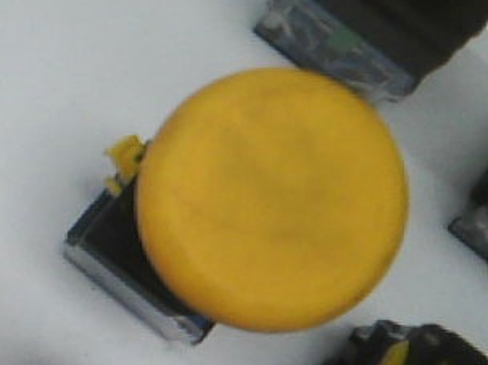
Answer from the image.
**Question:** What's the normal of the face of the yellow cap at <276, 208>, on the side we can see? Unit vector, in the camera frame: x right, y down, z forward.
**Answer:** (0.33, -0.17, -0.93)

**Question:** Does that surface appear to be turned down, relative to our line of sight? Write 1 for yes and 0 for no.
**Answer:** 0

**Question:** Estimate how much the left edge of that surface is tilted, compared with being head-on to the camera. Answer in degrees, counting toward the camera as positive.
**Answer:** 22

